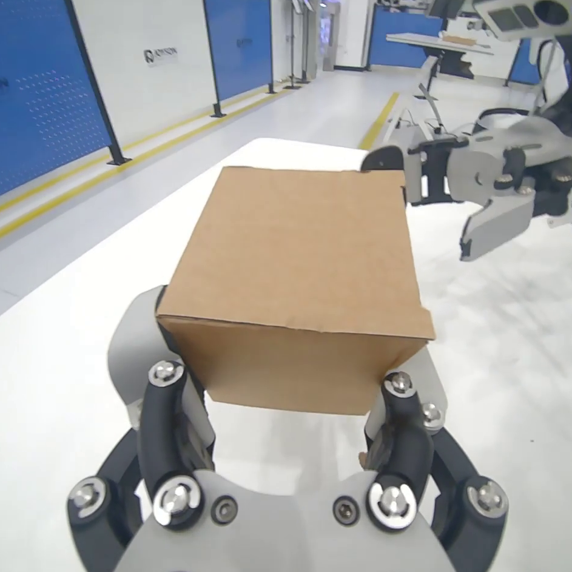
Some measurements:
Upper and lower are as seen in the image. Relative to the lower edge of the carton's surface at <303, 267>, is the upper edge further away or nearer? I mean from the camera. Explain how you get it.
Normal (right, down, forward): [-0.03, -0.64, -0.77]
Result: Further away.

